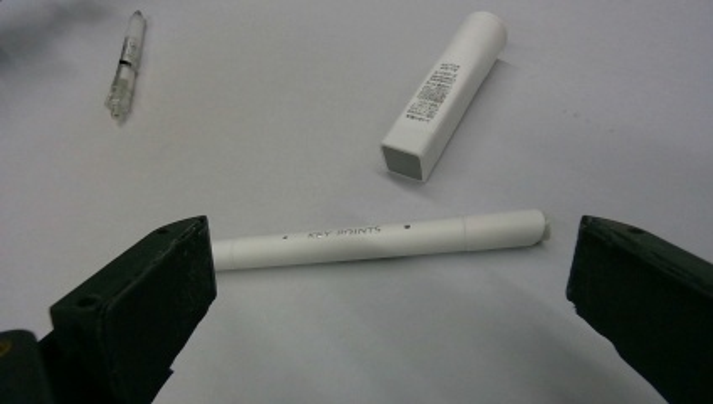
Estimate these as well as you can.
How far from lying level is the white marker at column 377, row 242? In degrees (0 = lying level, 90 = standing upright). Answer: 0°.
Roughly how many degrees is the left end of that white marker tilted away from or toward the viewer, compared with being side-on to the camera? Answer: 11° away from the viewer.
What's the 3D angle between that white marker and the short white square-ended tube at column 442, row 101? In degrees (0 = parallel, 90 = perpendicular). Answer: 58°.
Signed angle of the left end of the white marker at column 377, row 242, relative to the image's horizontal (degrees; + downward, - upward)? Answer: 5
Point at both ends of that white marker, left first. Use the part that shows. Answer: column 212, row 256 and column 548, row 228
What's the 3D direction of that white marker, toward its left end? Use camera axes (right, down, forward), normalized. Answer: [-0.97, 0.11, 0.20]
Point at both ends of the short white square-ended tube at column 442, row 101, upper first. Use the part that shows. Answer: column 496, row 16 and column 396, row 174
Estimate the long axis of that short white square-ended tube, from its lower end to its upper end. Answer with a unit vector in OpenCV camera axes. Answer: [0.52, -0.79, 0.33]
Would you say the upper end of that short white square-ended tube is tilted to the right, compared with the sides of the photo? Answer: Yep.
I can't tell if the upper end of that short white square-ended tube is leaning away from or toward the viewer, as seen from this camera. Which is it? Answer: Away from the viewer.
